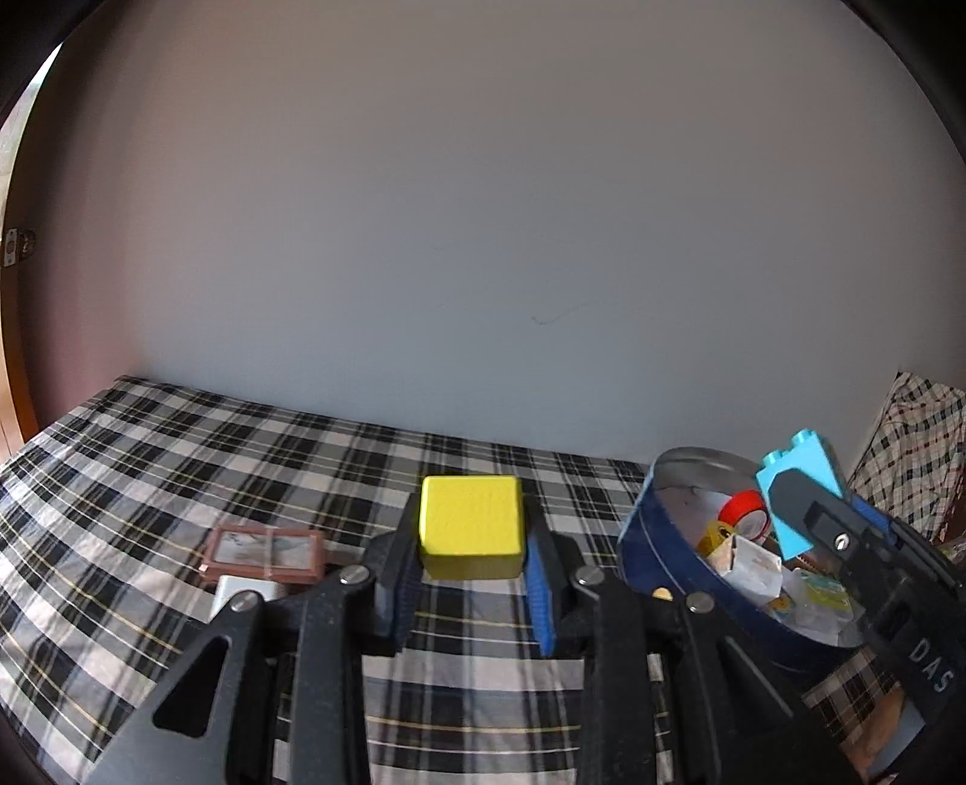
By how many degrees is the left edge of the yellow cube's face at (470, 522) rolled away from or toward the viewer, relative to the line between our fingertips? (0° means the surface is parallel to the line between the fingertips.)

2 degrees away from the viewer

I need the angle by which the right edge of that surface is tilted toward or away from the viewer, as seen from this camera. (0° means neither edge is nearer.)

2 degrees toward the viewer

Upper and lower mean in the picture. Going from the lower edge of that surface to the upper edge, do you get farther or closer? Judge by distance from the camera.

Farther

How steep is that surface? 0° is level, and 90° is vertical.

31 degrees

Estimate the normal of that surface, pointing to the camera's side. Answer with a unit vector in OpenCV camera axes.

(0.00, -0.65, -0.76)

